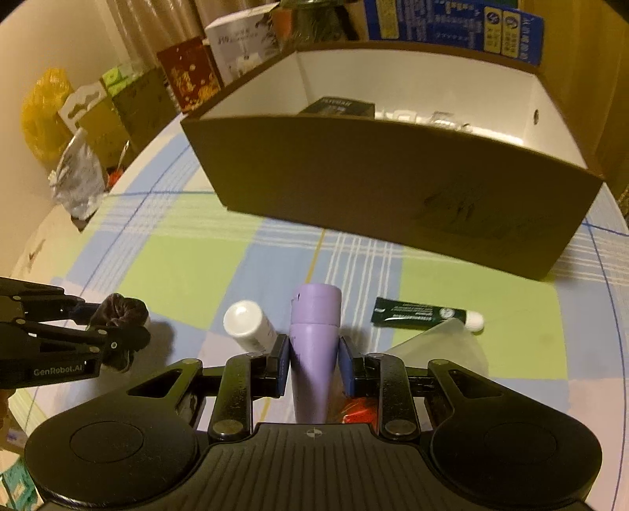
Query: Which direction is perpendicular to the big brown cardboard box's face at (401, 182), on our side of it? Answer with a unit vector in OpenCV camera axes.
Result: [-0.39, 0.78, -0.48]
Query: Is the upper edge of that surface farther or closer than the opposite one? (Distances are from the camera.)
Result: Closer.
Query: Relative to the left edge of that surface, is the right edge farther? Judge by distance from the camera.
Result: No.
